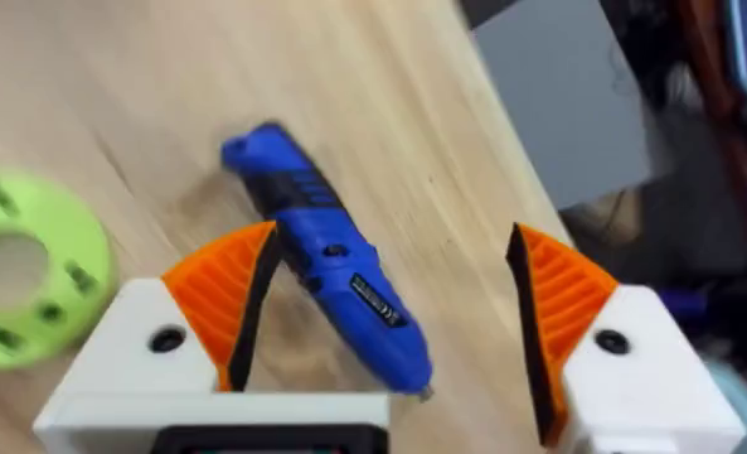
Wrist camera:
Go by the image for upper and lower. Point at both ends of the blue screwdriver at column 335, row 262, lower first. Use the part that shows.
column 425, row 398 and column 247, row 128
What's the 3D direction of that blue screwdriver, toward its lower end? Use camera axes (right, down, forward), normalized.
x=0.53, y=0.84, z=0.12
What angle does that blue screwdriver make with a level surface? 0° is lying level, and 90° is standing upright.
3 degrees
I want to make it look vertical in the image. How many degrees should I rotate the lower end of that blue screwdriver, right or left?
turn it 33 degrees left
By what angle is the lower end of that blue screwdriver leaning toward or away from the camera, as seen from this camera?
9 degrees away from the camera
